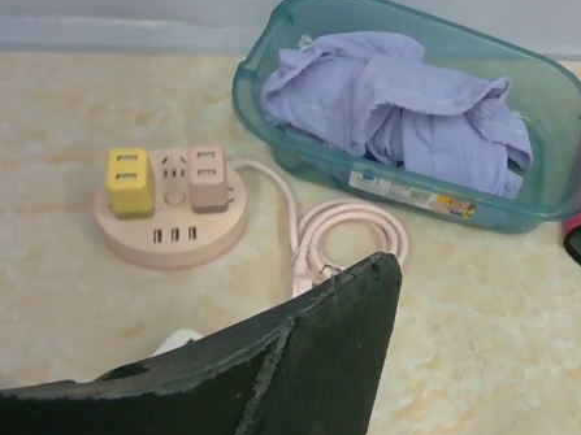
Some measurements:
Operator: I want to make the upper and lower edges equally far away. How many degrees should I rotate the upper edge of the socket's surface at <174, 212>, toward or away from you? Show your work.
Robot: Normal (right, down, forward): [0.01, -0.49, -0.87]
Result: Turn it toward me by 30 degrees.
